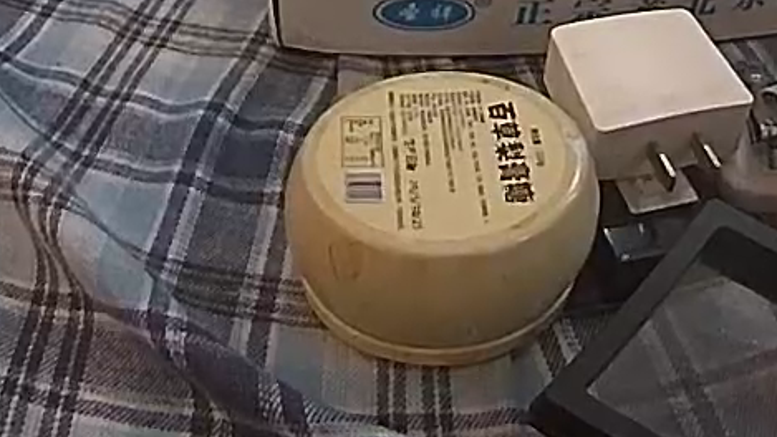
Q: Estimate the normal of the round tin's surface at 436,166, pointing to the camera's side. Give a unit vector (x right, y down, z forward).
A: (0.00, -0.65, -0.76)
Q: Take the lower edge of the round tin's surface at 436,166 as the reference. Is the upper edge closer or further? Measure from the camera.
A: Further.
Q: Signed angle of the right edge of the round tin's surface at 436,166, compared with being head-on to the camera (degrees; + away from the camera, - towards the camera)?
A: 2
